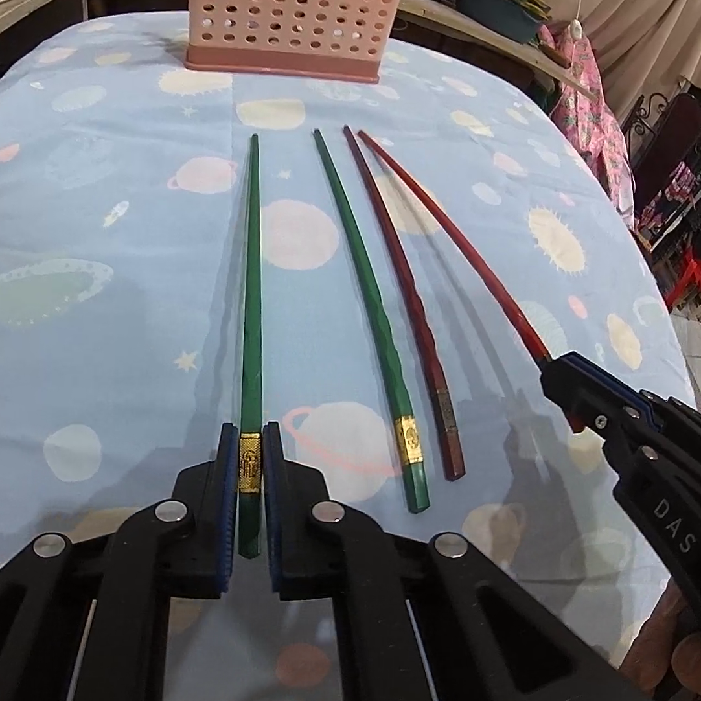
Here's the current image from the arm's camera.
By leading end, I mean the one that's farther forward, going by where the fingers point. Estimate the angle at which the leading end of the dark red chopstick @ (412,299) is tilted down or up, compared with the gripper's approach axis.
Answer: Up by 46 degrees
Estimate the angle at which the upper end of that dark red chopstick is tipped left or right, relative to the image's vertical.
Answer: Left by 18 degrees
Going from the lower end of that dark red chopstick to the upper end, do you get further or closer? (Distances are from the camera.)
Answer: Further
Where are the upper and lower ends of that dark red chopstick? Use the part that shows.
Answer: (344,126) and (457,479)
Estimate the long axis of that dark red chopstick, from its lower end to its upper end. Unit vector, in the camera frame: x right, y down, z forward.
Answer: [-0.18, -0.90, 0.40]
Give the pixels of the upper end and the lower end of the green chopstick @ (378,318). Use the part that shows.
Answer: (314,129) and (420,511)
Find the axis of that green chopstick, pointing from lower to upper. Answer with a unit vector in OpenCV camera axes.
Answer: [-0.20, -0.89, 0.40]
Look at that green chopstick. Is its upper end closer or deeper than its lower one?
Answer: Deeper
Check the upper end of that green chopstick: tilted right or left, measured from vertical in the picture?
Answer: Left
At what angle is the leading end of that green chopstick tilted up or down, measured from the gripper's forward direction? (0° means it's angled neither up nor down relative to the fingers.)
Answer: Up by 46 degrees
